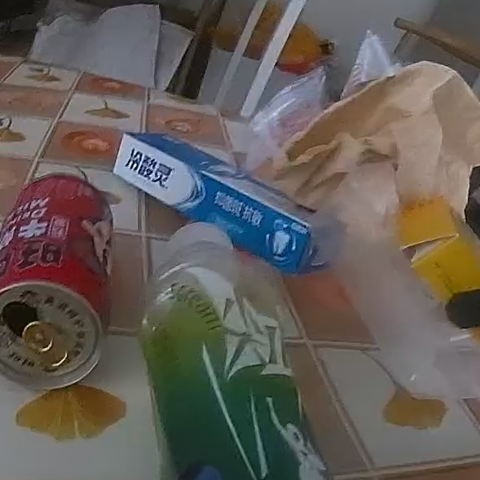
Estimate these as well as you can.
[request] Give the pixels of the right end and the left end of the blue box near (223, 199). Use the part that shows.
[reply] (328, 259) and (120, 141)
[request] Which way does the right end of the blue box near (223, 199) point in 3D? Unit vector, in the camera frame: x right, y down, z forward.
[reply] [0.69, 0.42, -0.59]
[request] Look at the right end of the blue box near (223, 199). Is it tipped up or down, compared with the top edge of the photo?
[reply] Down
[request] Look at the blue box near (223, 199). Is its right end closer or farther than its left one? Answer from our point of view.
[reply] Closer
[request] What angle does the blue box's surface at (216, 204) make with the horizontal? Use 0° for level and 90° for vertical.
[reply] 82°
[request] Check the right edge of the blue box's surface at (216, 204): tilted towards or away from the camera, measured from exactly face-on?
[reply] Towards the camera
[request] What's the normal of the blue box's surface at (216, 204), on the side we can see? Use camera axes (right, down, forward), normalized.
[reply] [-0.64, 0.04, -0.77]
